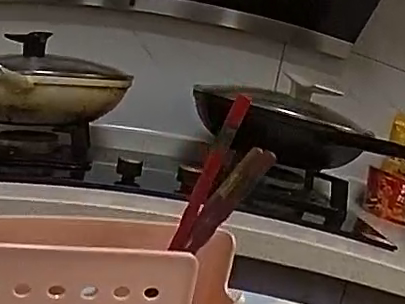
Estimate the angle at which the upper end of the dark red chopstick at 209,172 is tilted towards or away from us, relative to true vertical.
7° away
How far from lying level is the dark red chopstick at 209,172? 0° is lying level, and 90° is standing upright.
77°
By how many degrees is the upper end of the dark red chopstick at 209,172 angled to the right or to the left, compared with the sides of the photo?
24° right
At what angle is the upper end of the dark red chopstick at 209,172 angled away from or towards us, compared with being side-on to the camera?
1° towards
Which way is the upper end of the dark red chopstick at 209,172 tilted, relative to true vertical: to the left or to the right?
right
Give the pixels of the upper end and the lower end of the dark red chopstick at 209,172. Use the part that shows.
245,94 and 174,250
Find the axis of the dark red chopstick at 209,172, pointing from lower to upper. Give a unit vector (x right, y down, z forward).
[0.39, -0.92, 0.01]
